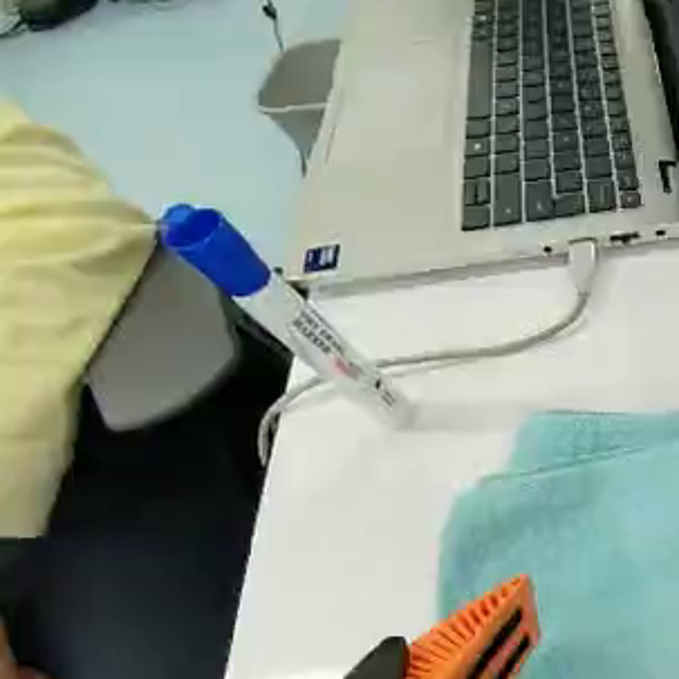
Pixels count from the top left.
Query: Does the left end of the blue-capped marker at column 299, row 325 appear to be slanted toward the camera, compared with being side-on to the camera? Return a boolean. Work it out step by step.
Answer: Ends: left column 170, row 208; right column 405, row 419
Axis, right to left (right, down, forward): [-0.52, -0.58, -0.63]
Result: True
